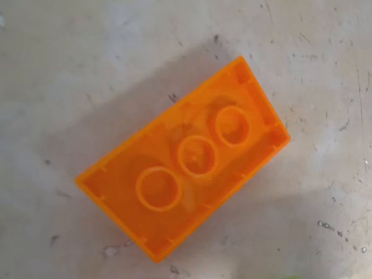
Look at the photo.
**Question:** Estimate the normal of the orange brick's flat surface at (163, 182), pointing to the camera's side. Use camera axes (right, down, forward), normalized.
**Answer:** x=0.30, y=-0.04, z=-0.95

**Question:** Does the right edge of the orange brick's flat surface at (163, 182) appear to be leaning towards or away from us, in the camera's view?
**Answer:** Away from us.

